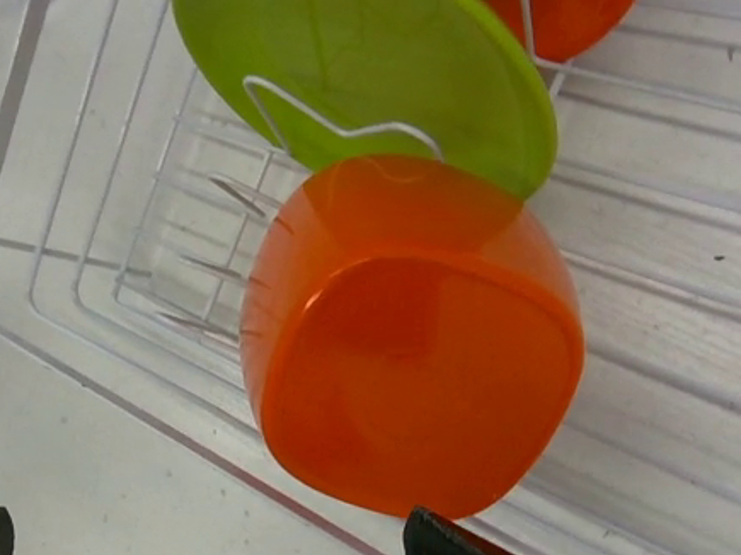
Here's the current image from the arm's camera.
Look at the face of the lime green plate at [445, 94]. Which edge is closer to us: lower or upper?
Upper
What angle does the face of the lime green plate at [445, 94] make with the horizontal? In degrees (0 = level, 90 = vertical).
69°
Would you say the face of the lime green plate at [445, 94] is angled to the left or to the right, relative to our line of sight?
Left
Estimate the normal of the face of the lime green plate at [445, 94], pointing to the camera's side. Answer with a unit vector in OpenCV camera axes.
(-0.51, 0.80, -0.32)
